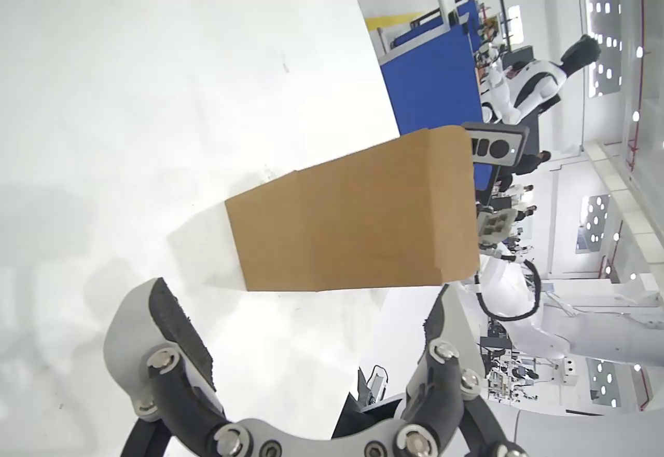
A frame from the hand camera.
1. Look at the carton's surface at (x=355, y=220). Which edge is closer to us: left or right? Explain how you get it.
Normal (right, down, forward): (-0.49, 0.20, -0.85)
Result: right
